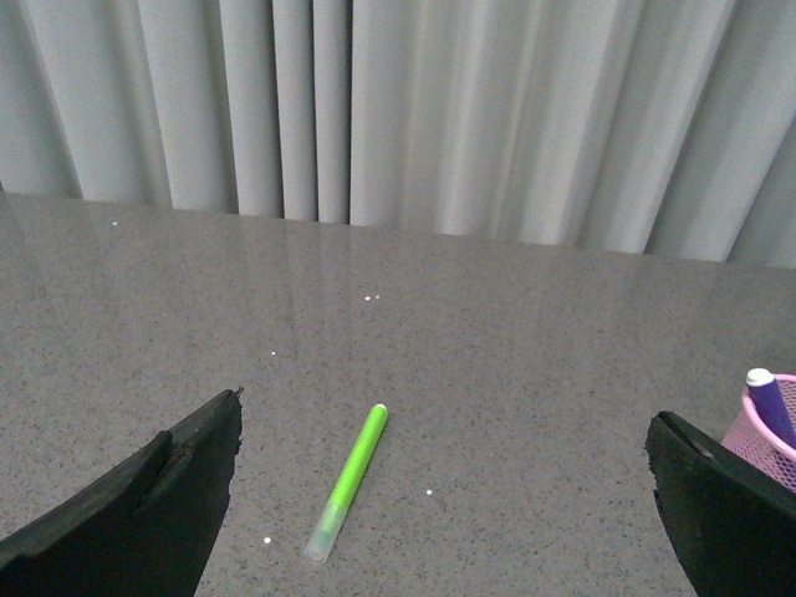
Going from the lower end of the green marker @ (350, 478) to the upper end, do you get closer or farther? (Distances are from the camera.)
Farther
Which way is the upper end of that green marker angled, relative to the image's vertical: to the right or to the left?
Right
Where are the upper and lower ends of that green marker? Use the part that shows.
(382, 404) and (314, 560)
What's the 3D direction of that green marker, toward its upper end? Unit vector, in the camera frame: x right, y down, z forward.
[0.30, -0.58, 0.76]
